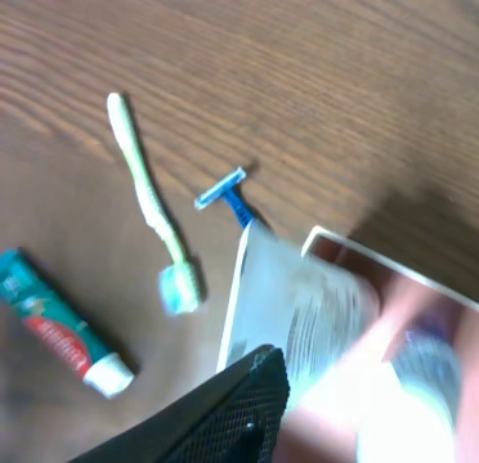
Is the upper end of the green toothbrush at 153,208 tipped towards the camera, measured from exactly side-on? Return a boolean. False
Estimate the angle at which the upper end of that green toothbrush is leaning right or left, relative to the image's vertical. Left by 21 degrees.
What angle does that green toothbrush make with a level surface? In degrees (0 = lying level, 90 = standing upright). 1 degree.
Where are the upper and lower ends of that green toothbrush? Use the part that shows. 109,93 and 194,310
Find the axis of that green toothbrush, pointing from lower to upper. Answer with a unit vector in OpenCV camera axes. [-0.35, -0.89, 0.28]
